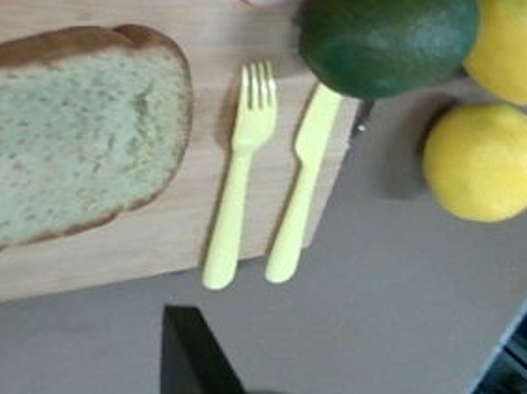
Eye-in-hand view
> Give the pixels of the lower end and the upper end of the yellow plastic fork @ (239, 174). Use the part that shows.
(213, 289) and (265, 61)
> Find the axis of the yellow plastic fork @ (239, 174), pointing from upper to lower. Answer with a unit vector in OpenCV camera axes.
[-0.21, 0.77, 0.60]
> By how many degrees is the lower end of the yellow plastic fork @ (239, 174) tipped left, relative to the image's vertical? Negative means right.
13
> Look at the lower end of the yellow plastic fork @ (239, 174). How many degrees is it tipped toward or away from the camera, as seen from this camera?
Away by 36°.
